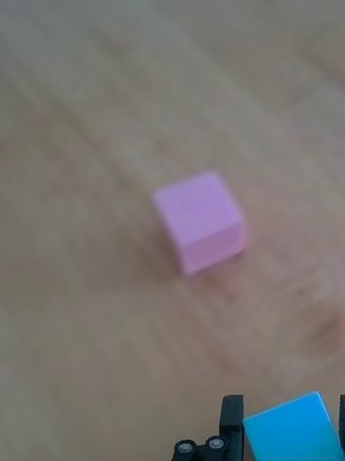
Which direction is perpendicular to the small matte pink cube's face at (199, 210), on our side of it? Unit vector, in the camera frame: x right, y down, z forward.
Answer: (-0.12, -0.48, -0.87)
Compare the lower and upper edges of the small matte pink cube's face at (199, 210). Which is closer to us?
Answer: The lower edge.
